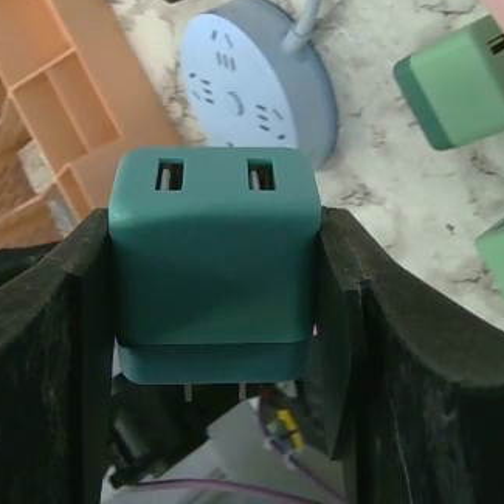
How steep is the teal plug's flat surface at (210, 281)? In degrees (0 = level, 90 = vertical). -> 59°
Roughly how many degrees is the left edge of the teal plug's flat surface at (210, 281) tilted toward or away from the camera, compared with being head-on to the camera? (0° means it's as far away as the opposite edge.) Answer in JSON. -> {"direction": "toward", "degrees": 1}
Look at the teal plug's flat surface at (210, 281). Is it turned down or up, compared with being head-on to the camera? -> down
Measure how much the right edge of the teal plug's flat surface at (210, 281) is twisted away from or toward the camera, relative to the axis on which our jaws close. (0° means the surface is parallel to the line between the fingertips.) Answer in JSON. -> {"direction": "away", "degrees": 3}
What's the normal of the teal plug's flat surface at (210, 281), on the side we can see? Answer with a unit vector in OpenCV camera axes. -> x=0.07, y=0.45, z=-0.89
